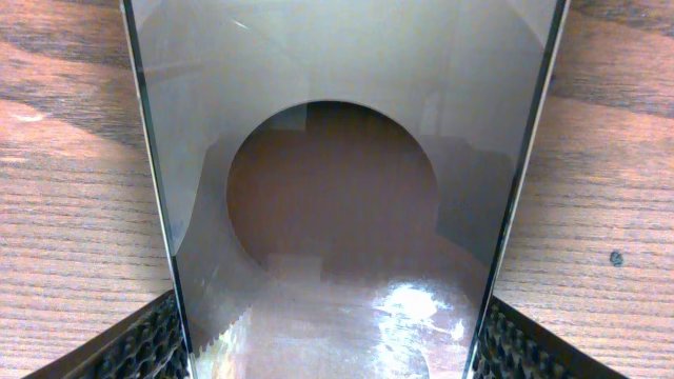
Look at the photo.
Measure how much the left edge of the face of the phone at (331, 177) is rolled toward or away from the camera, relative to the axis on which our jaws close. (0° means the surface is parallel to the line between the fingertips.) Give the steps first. Normal (right, down, forward): (-0.01, 0.35, -0.94)
Line between the fingertips: (1.00, 0.01, -0.01)
Result: 0 degrees
